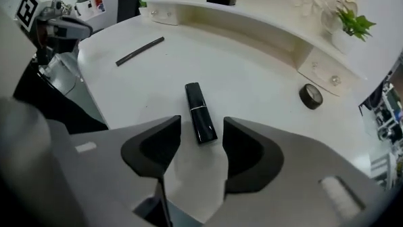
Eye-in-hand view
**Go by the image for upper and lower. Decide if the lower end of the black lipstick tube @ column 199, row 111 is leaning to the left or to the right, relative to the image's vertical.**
Right.

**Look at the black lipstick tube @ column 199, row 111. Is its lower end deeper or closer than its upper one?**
Closer.

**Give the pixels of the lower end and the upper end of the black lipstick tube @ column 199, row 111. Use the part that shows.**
column 208, row 142 and column 191, row 83

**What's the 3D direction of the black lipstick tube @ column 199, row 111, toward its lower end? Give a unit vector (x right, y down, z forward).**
(0.27, 0.92, -0.28)

